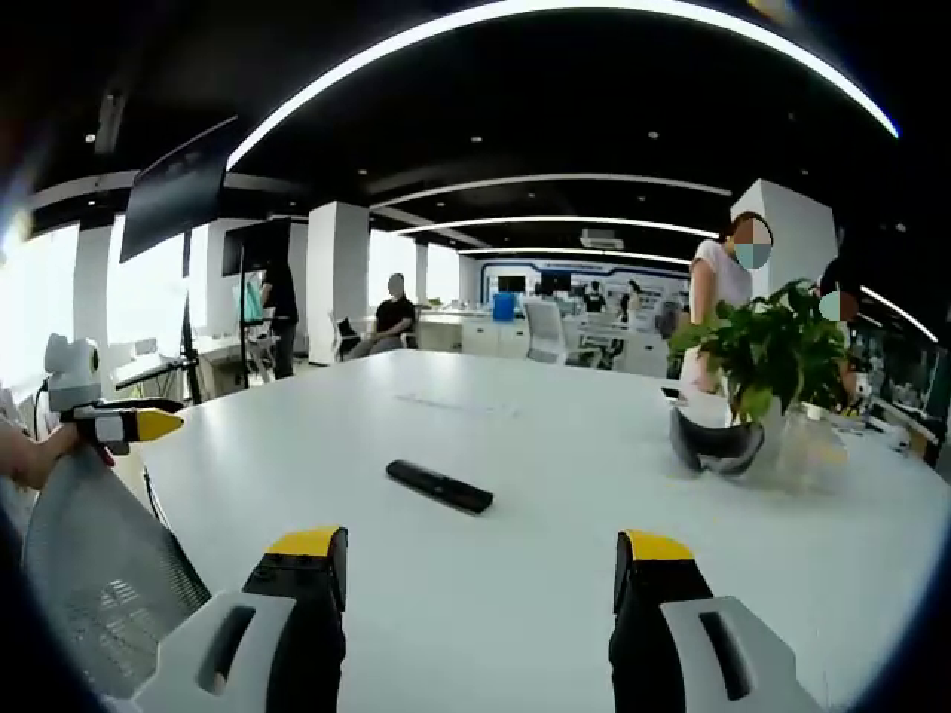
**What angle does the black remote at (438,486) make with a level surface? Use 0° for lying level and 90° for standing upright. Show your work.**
Ends: right (490,506); left (387,465)
Axis, left to right (right, down, forward): x=0.86, y=0.10, z=-0.51
Up: x=0.02, y=-0.98, z=-0.19
Result: 1 deg

